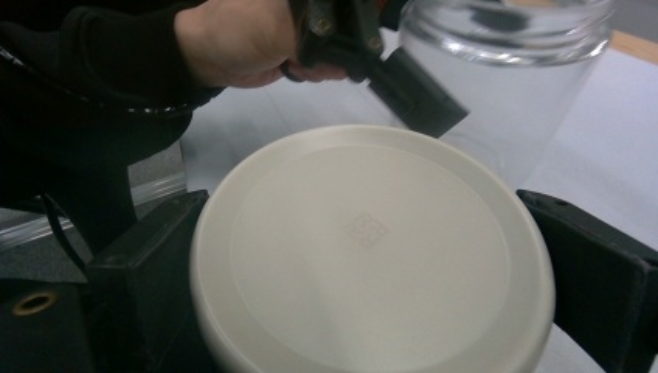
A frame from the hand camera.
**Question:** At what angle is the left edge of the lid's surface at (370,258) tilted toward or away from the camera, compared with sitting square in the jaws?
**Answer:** 0 deg

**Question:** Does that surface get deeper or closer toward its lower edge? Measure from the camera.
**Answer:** Closer

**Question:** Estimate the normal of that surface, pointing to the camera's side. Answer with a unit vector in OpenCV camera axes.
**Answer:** (0.00, -0.63, -0.78)

